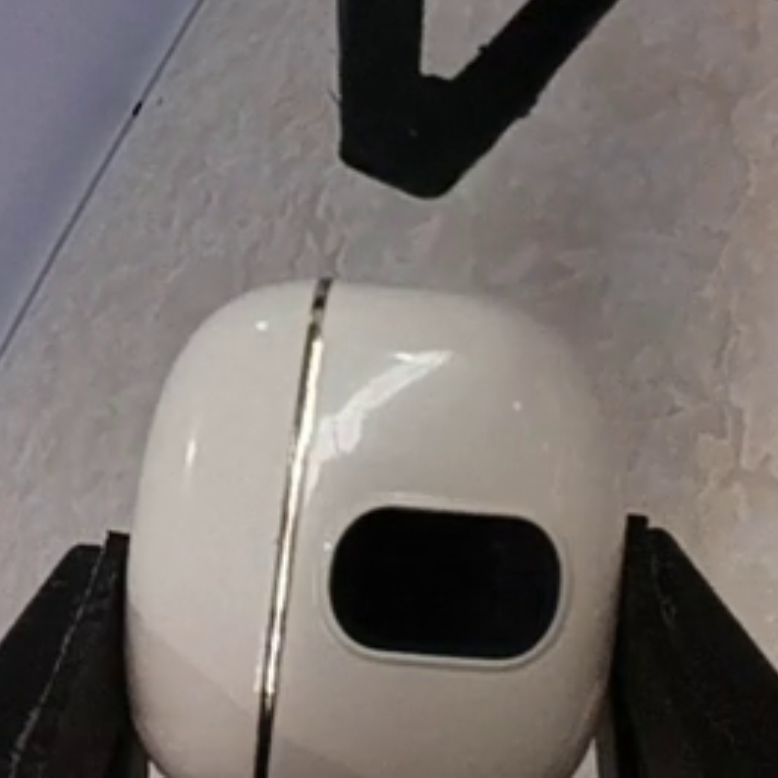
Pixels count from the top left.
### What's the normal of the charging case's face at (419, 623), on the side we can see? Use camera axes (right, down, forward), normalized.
x=0.06, y=-0.04, z=-1.00

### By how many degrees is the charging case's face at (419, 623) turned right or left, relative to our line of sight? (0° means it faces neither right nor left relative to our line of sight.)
5° right

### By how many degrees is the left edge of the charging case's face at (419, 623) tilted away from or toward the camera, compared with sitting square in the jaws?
2° toward the camera

